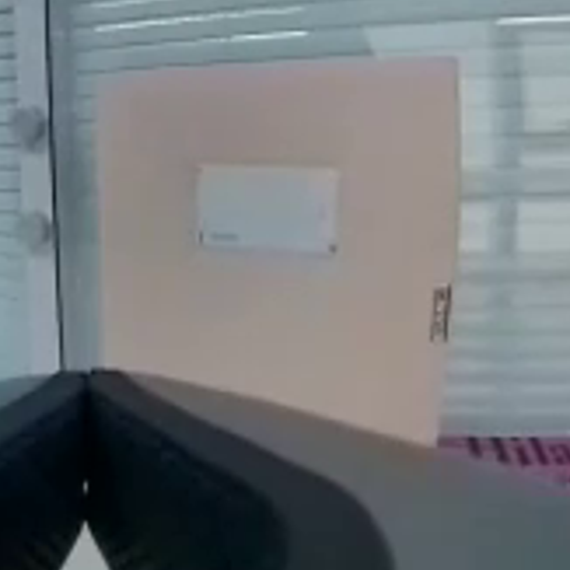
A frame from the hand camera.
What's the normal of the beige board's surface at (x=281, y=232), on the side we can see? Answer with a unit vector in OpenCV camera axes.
(-0.10, 0.32, -0.94)
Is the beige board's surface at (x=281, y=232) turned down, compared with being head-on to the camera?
Yes
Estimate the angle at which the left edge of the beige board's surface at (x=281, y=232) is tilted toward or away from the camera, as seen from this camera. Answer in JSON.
{"direction": "away", "degrees": 6}
